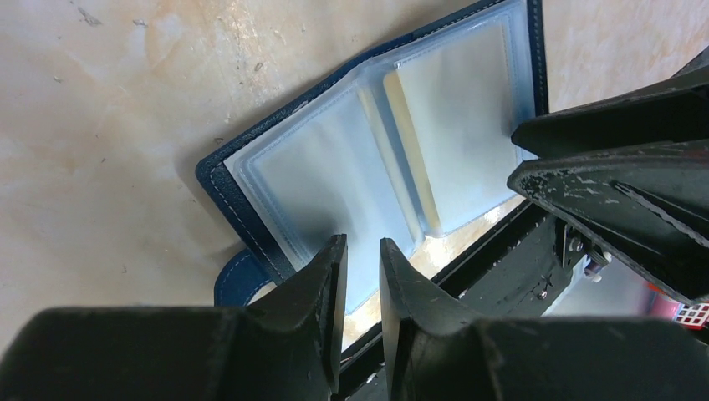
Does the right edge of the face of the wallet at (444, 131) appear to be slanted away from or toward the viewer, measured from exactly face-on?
away from the viewer

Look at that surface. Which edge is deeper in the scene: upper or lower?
the lower edge

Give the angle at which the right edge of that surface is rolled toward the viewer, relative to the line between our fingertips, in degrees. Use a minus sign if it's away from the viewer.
-27

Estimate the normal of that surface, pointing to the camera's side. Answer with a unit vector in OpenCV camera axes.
x=0.44, y=0.40, z=-0.80

